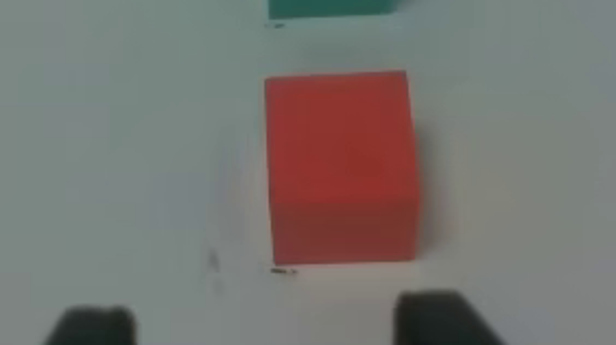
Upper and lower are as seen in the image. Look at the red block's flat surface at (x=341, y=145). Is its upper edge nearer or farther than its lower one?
farther
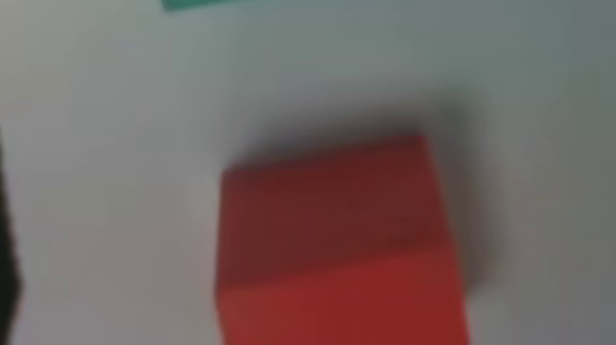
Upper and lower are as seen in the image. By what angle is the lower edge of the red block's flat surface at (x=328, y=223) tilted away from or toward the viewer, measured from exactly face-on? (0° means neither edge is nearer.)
54 deg toward
